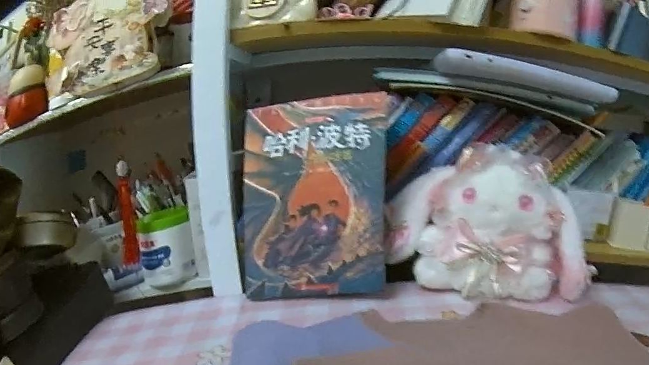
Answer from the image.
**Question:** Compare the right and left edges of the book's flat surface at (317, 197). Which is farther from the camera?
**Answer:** left

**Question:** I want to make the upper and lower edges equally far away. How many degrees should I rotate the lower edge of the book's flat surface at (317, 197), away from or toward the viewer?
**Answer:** turn it away from the viewer by 5 degrees

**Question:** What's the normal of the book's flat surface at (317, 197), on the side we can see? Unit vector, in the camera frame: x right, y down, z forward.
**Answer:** x=-0.30, y=-0.11, z=-0.95

